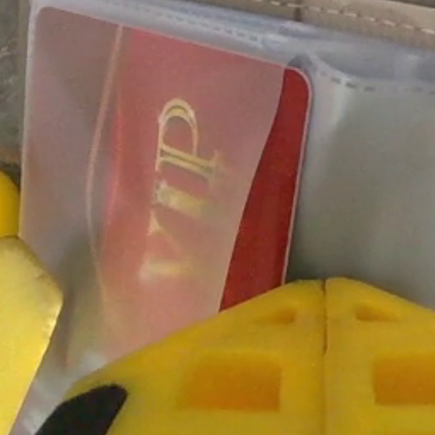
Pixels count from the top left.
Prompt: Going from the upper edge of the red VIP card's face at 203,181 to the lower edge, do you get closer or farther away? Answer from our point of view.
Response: farther away

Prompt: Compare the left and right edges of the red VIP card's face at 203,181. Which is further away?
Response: left

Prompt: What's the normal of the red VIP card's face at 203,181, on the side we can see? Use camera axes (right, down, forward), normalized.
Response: [-0.62, 0.25, -0.74]

